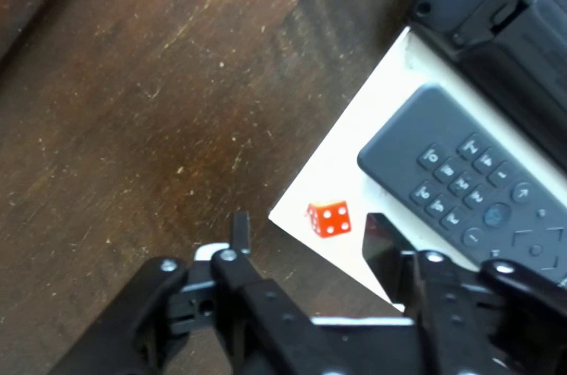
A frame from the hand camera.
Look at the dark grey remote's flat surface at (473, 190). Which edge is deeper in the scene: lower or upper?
Lower
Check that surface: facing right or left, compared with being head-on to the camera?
Right
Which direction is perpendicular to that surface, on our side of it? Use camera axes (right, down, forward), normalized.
[0.10, 0.28, -0.95]
